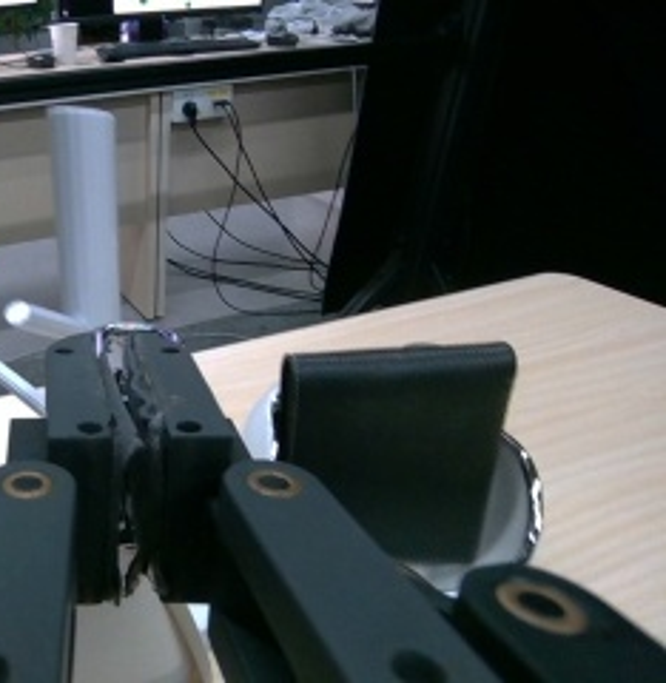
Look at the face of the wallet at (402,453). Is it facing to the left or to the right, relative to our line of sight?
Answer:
right
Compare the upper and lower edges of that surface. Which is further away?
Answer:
lower
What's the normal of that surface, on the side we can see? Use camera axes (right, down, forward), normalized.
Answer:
(0.35, 0.25, -0.90)
